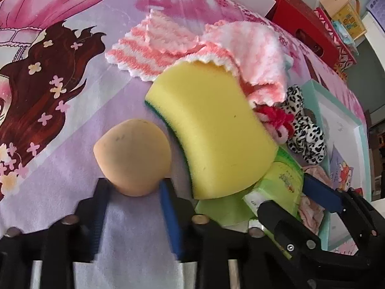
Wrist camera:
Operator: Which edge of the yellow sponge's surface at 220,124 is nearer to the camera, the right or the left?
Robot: Left.
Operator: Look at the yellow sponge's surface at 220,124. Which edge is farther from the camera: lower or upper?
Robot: Upper.
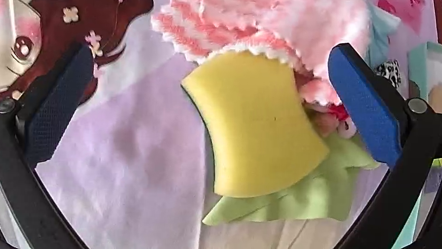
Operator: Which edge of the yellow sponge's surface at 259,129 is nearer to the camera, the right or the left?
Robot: Left.
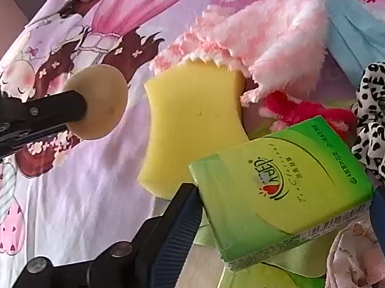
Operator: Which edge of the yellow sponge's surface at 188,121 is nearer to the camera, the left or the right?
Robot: Right.
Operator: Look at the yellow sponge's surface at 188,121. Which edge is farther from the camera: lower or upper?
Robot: Upper.
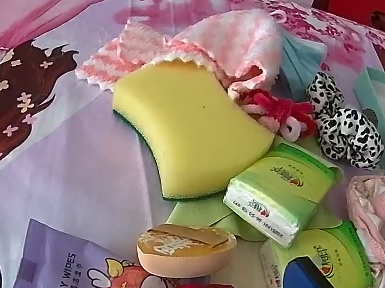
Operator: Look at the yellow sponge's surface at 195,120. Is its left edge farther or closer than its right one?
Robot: Closer.
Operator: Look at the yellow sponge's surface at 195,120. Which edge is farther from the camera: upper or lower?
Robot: Upper.
